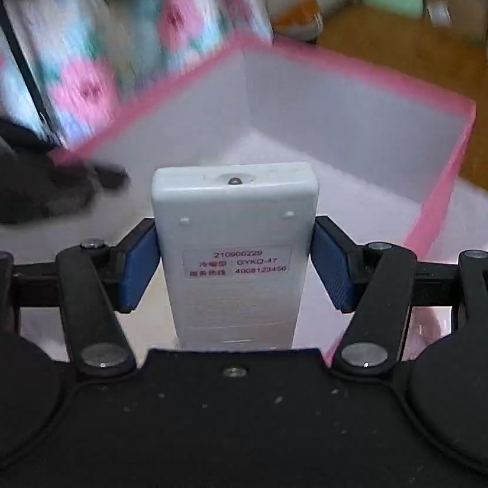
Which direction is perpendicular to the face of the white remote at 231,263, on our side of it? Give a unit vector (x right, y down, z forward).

(0.07, 0.62, -0.79)

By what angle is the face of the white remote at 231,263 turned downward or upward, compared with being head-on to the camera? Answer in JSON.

{"direction": "down", "degrees": 41}

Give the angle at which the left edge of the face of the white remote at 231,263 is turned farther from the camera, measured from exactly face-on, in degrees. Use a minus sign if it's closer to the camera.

-3

